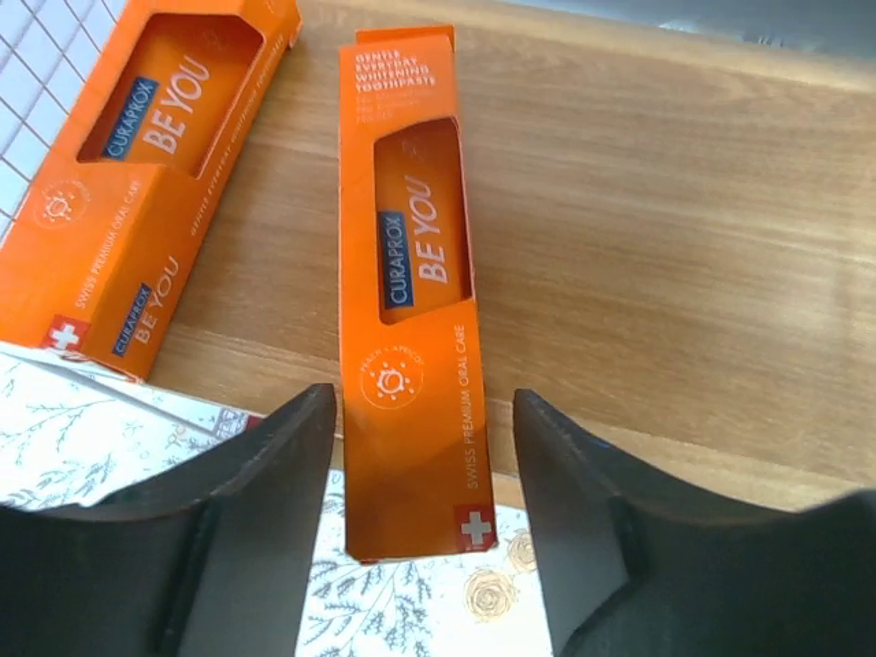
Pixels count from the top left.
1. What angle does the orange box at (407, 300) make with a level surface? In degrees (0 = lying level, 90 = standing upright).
3 deg
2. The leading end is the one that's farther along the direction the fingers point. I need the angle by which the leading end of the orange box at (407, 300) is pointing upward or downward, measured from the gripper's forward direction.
17 deg up
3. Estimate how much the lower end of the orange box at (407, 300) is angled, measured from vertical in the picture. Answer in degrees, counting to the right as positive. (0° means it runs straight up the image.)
3
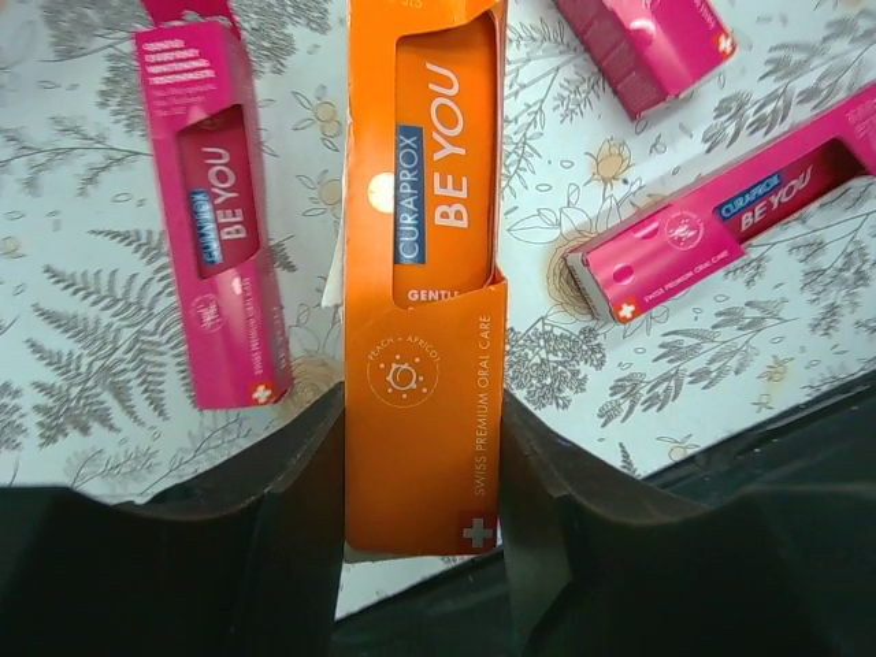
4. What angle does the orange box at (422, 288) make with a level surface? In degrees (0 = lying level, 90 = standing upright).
8 deg
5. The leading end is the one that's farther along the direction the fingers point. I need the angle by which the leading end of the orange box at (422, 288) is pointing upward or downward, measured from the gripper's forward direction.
39 deg up
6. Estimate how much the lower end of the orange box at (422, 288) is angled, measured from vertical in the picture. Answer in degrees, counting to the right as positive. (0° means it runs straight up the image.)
0
